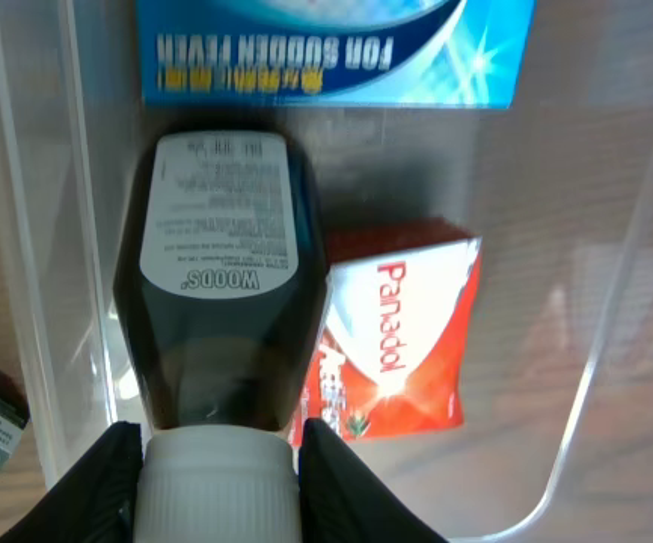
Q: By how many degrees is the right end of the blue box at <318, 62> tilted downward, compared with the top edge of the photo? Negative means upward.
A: -1
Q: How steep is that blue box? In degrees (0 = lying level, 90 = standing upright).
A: 1 deg.
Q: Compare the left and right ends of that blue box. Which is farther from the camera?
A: The right end.
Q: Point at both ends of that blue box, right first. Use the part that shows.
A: <521, 60> and <141, 65>
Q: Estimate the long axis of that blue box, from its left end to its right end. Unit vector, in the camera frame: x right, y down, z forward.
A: x=0.97, y=-0.02, z=0.25
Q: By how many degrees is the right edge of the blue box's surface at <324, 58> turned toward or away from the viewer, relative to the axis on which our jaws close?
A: 1 deg away from the viewer.
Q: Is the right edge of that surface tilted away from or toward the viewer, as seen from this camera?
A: Away from the viewer.
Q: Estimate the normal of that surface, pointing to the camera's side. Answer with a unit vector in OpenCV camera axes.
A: x=0.23, y=0.40, z=-0.89
